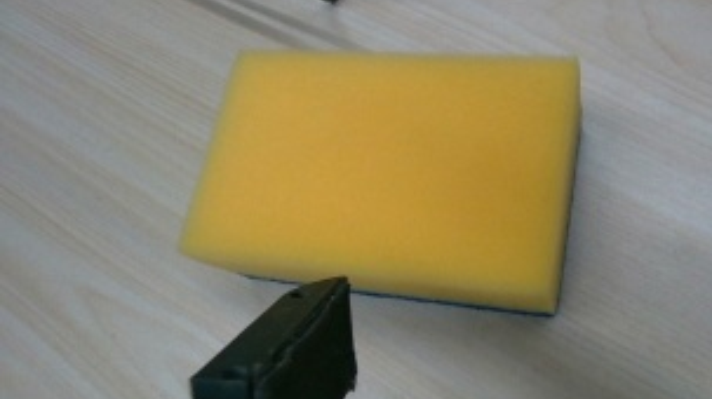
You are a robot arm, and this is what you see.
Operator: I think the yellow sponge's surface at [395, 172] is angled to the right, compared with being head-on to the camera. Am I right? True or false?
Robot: false
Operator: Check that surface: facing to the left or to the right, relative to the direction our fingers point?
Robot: left
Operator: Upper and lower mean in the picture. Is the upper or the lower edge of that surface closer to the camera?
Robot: lower
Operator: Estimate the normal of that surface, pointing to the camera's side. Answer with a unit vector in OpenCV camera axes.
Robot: [-0.39, -0.35, -0.85]
